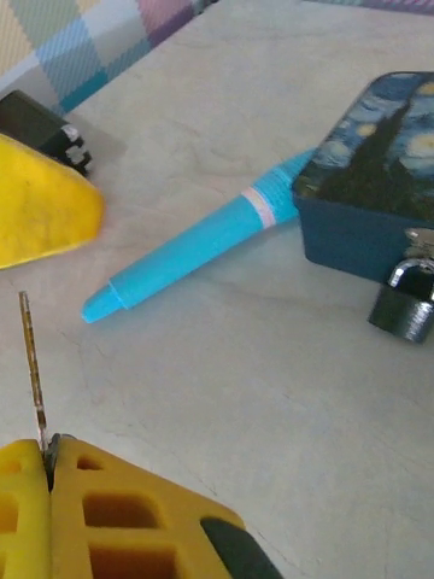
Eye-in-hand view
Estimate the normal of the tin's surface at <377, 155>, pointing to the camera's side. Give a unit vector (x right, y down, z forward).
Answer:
(-0.22, -0.57, -0.79)
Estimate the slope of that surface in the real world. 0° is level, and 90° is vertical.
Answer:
1°
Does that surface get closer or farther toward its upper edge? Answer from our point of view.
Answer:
Farther
